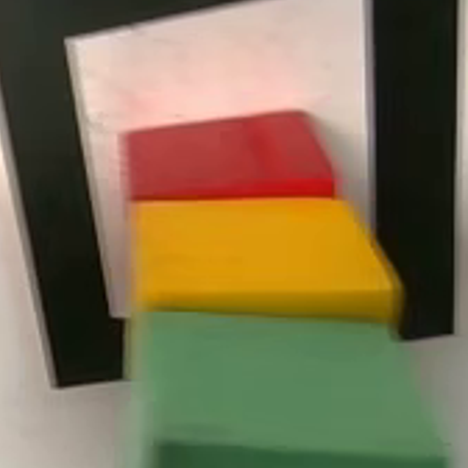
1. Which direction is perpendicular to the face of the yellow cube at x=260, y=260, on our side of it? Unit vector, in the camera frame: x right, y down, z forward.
(0.04, -0.91, -0.42)
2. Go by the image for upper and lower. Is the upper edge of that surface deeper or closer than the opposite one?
Deeper.
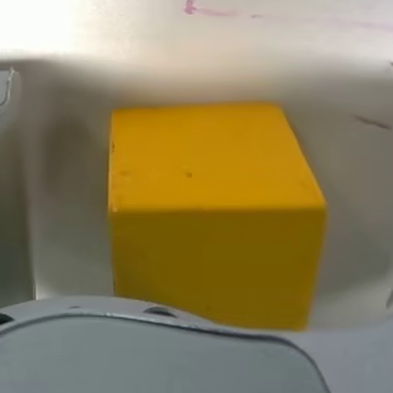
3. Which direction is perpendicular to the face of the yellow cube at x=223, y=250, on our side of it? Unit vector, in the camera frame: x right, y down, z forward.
(0.11, 0.54, -0.84)
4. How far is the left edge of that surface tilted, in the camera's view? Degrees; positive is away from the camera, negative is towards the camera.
-10
